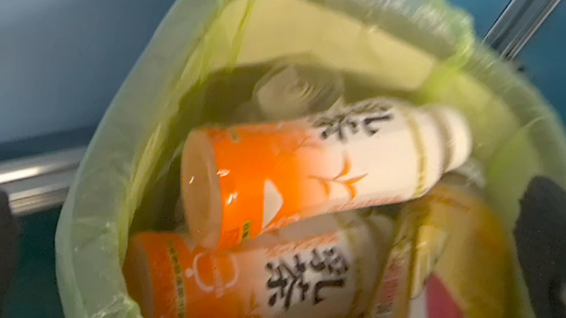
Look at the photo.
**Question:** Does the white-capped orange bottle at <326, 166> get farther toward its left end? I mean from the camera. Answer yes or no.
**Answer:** no

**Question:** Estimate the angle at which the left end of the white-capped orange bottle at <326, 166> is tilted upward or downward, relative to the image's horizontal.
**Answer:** 14 degrees down

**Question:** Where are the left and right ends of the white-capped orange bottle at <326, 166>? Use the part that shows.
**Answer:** <183, 201> and <469, 130>

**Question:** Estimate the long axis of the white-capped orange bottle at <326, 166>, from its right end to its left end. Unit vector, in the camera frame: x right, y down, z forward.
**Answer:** x=-0.93, y=0.19, z=-0.31

